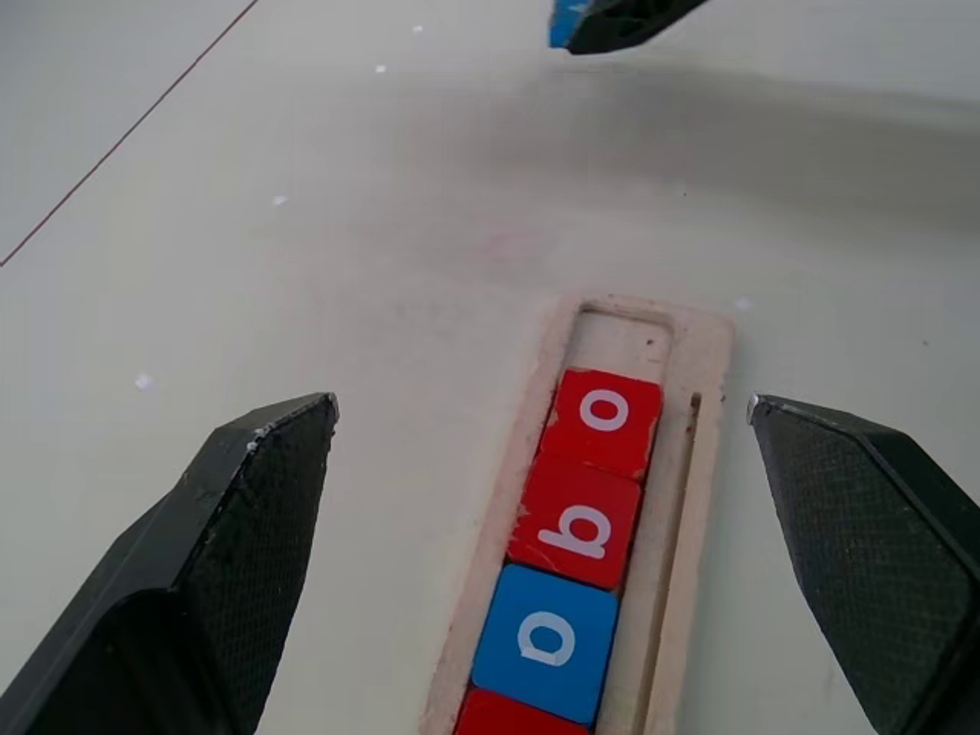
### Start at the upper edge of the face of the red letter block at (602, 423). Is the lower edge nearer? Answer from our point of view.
yes

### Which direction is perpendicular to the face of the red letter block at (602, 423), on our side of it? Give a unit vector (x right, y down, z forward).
[-0.11, -0.49, -0.87]

